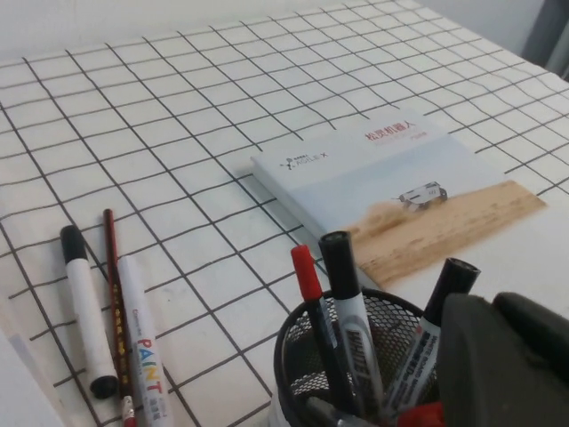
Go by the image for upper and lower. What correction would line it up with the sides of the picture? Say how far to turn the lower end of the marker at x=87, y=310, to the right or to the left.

Turn it 13 deg to the left

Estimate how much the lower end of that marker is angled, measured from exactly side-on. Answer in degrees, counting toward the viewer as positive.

41

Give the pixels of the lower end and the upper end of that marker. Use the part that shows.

x=107, y=397 and x=68, y=225

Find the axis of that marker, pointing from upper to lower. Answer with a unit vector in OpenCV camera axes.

x=0.41, y=0.63, z=-0.66

